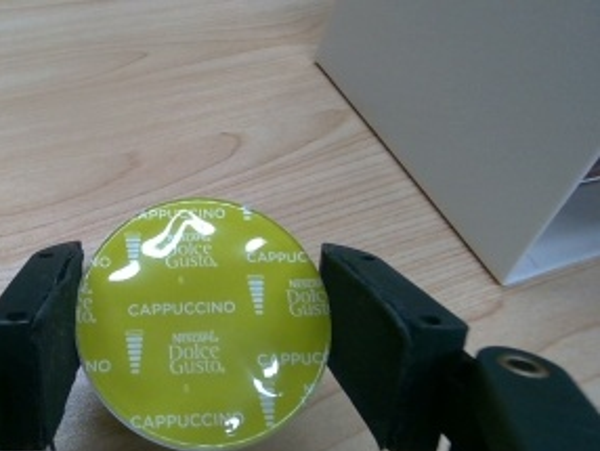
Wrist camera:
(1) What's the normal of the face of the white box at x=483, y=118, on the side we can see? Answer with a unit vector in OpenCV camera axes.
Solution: x=-0.84, y=0.22, z=-0.49
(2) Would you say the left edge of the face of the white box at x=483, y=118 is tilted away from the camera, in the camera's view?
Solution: Yes.
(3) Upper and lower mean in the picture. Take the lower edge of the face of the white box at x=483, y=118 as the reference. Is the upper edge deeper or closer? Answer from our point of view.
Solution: Closer.
